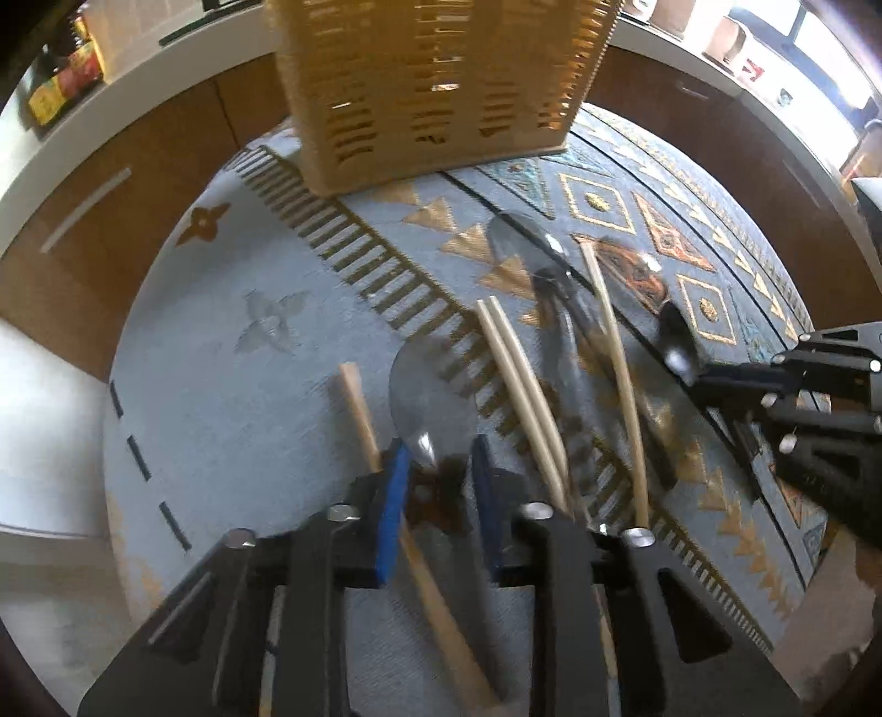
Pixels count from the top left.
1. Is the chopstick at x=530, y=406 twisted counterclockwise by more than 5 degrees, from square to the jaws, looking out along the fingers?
yes
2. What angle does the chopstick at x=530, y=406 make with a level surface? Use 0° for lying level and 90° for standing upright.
0 degrees
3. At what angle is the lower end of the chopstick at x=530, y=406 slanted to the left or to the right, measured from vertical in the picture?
to the right by 21 degrees
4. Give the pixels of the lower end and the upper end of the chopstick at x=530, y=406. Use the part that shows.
x=570, y=517 and x=485, y=297
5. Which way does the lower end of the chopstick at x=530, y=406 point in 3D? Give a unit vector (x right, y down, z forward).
(0.32, 0.90, -0.31)
